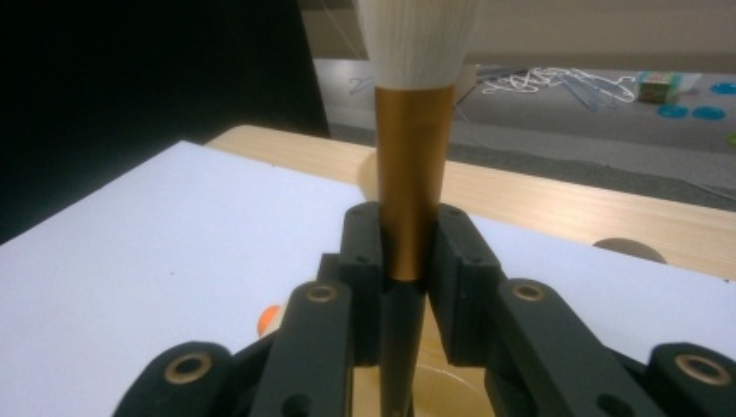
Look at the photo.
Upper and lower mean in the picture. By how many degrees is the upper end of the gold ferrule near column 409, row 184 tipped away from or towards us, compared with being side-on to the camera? 25° towards us.
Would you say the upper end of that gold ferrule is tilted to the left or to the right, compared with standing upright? To the right.
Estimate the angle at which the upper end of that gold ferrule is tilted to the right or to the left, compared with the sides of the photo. 3° to the right.
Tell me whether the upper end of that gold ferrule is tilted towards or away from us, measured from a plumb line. Away from us.
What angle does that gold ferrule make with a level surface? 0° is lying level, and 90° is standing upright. 76°.
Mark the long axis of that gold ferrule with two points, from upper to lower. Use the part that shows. column 413, row 85 and column 405, row 280
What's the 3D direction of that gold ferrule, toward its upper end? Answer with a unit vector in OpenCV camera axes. x=-0.01, y=-0.89, z=-0.46
